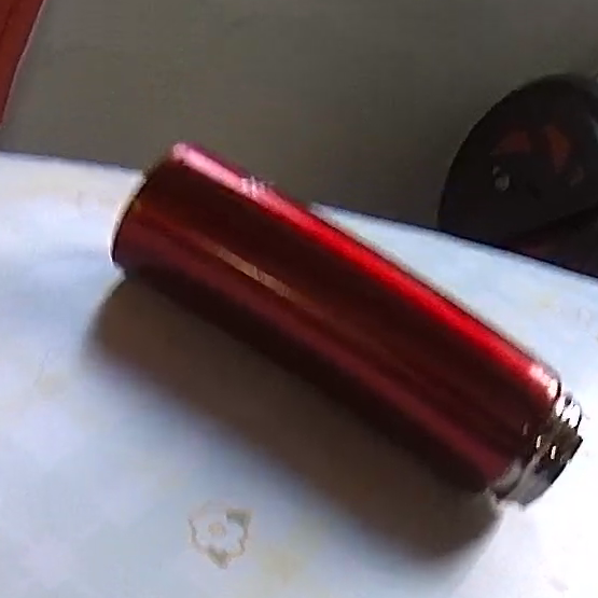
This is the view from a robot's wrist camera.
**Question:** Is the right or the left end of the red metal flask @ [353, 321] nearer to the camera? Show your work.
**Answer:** Ends: right [561, 470]; left [136, 190]
Axis, left to right (right, down, forward): x=0.81, y=0.55, z=-0.20
Result: right

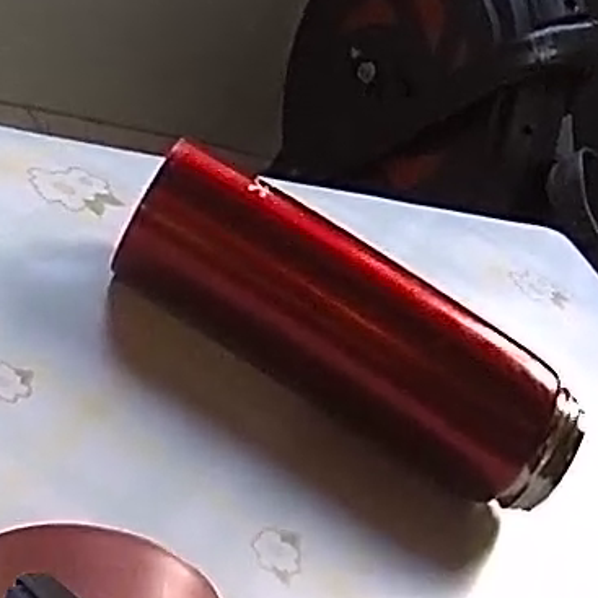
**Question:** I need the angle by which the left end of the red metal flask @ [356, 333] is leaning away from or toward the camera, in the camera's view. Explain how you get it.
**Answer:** Ends: left [142, 197]; right [561, 475]
Axis, right to left (right, down, forward): x=-0.85, y=-0.53, z=-0.02
Result: 4 degrees toward

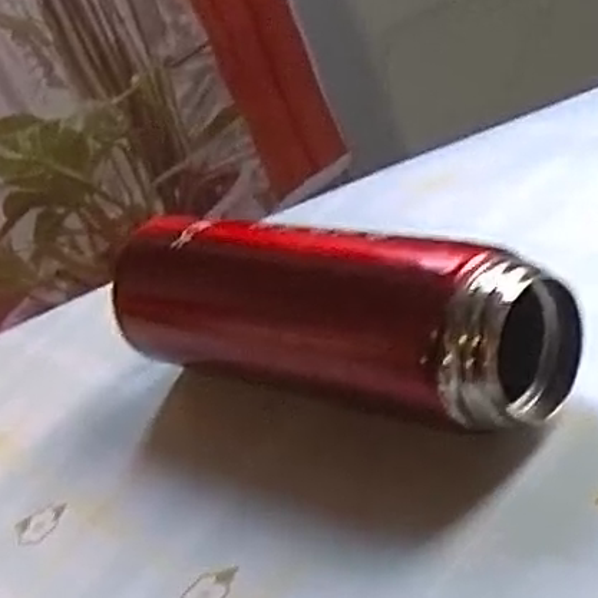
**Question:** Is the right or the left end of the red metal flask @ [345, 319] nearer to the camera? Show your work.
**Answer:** Ends: right [578, 363]; left [114, 278]
Axis, left to right (right, down, forward): x=0.67, y=0.12, z=-0.73
Result: right

